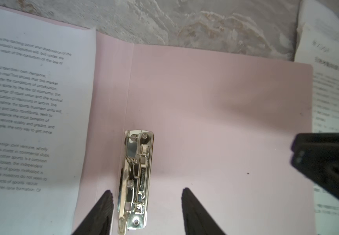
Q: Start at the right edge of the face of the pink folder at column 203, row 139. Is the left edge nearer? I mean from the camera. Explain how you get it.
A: Normal (right, down, forward): (0.31, -0.15, -0.94)
Result: yes
